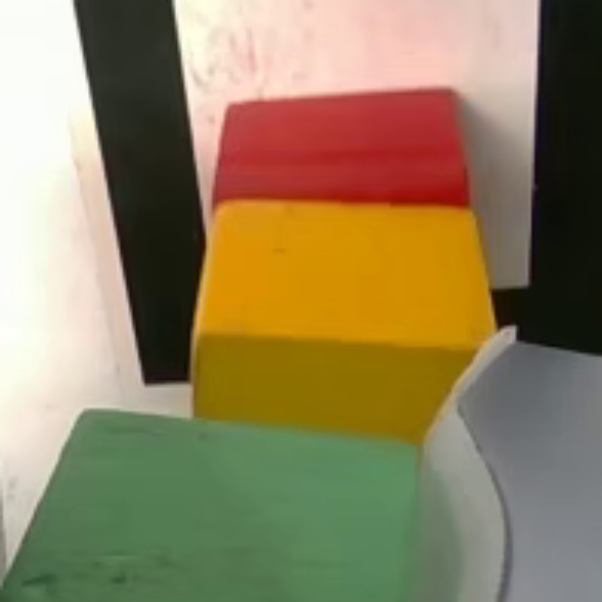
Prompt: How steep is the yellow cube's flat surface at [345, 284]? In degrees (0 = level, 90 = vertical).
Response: 89°

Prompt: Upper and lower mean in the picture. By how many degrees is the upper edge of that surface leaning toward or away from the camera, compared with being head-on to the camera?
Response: 58° away

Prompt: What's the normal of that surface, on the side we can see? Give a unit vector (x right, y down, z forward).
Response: [0.04, -0.84, -0.53]

